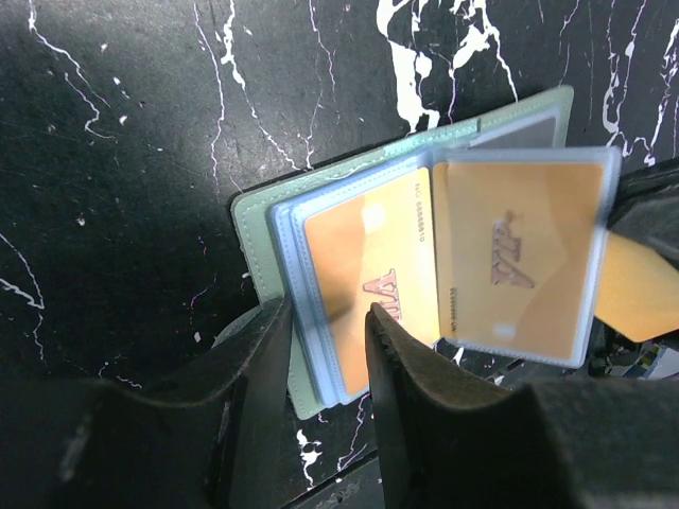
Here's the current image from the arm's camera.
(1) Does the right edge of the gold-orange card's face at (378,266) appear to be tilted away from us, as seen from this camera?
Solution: yes
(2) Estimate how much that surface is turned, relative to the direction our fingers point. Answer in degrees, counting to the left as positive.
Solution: -32
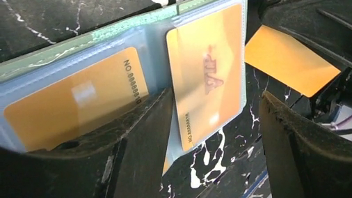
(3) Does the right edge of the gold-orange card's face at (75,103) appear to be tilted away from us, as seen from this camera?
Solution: yes
